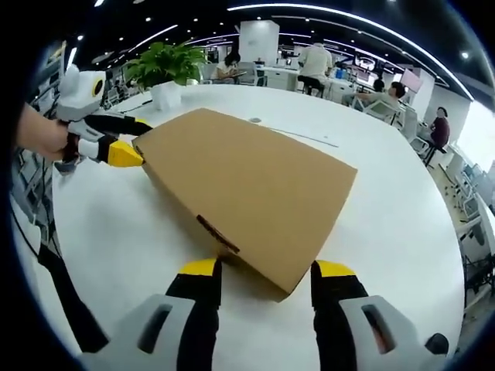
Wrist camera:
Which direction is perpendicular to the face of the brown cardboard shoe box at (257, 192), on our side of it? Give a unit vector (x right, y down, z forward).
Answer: x=-0.04, y=-0.68, z=-0.73
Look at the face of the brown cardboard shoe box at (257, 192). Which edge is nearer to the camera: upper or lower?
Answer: the lower edge
